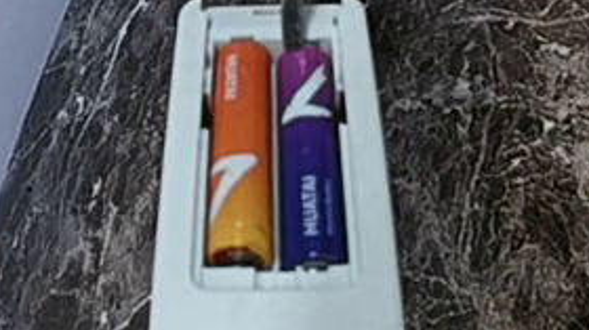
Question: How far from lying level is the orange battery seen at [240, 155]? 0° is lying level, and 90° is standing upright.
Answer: 3°.

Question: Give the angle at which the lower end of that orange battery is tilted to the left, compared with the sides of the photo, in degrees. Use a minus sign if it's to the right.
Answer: 2

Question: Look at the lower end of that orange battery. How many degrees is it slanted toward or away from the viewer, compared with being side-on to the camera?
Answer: Toward the viewer by 38°.

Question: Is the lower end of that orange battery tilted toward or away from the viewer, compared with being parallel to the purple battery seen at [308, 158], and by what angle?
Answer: 0°.

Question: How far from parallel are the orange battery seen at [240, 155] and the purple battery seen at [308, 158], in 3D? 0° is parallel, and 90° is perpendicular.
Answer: 0°.

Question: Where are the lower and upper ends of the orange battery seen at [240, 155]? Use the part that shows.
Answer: [237, 267] and [243, 43]

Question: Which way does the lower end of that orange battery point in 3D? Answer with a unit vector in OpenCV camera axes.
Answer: x=0.02, y=0.81, z=-0.59

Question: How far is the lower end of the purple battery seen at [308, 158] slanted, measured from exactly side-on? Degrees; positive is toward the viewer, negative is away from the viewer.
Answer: 37

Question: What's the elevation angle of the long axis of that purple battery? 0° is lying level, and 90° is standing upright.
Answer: 3°.

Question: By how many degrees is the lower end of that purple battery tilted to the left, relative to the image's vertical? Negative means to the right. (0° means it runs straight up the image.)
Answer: -2

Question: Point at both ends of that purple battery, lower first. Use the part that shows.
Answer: [313, 269] and [304, 47]

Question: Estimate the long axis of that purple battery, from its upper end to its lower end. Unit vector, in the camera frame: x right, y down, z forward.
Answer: x=0.02, y=0.81, z=-0.59

